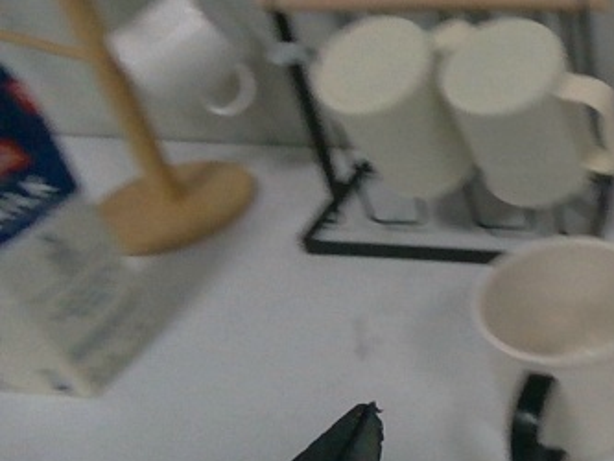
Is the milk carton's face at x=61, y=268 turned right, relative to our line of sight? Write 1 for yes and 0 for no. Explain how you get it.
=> Normal (right, down, forward): (0.86, 0.09, -0.51)
Result: 1
